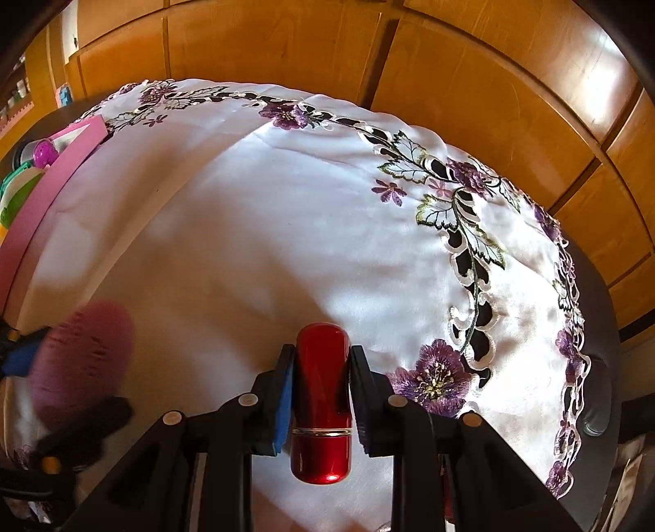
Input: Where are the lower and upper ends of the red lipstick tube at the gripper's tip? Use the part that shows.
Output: x=321, y=484 and x=321, y=323
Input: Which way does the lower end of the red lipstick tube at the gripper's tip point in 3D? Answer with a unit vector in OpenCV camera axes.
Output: (0.01, 0.85, -0.53)
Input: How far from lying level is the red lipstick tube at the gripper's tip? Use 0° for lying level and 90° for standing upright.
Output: 2 degrees
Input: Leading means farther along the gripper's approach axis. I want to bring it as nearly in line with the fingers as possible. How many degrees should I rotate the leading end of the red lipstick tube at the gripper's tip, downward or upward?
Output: Turn it down by 48 degrees
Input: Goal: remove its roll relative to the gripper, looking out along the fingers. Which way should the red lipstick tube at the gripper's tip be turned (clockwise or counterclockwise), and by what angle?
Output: 0 degrees
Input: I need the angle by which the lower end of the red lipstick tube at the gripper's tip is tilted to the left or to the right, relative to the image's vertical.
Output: 0 degrees
